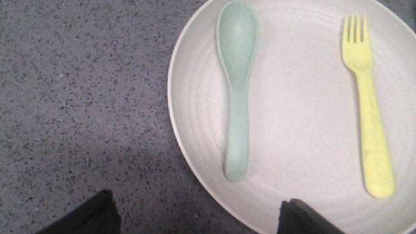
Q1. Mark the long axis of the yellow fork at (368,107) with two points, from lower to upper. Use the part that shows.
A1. (383,197) and (352,14)

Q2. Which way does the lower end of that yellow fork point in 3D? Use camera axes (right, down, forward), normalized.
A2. (-0.01, 0.91, -0.41)

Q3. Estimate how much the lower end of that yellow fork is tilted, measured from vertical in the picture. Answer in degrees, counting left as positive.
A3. -10

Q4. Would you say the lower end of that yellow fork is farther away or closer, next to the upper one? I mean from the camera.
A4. Closer

